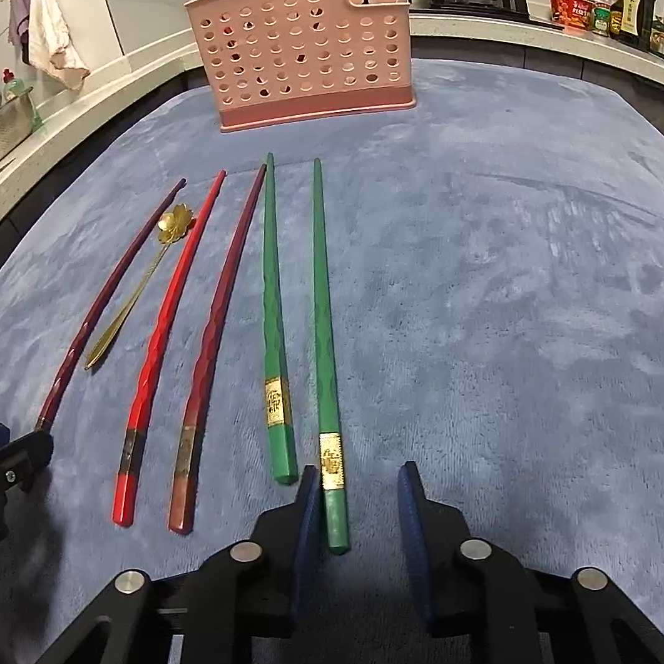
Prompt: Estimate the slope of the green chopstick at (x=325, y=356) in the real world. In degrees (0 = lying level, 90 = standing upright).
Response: 1°

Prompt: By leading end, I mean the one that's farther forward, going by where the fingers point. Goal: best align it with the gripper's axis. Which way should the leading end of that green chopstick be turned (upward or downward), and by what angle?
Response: Turn it 44° downward

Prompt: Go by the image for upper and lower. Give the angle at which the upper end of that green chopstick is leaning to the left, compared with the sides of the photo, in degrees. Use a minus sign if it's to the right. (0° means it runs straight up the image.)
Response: 3

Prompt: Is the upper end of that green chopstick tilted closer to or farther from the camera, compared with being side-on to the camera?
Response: Farther from the camera

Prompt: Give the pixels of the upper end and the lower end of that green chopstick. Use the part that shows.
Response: (x=317, y=159) and (x=339, y=554)

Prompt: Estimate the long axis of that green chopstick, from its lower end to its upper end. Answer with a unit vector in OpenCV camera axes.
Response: x=-0.05, y=-0.78, z=0.63

